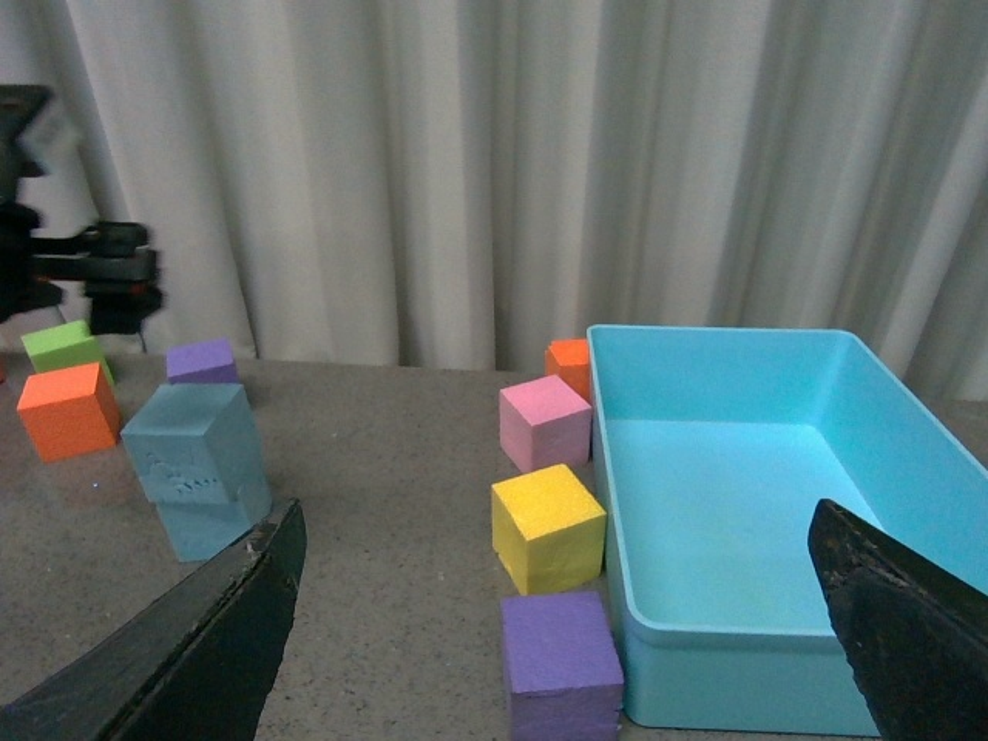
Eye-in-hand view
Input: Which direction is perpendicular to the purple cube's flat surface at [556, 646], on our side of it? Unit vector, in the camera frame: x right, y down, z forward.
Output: [-0.01, -0.86, -0.51]
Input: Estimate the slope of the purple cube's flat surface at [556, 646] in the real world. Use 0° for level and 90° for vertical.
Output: 0°
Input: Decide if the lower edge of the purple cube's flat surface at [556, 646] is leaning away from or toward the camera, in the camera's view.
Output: toward
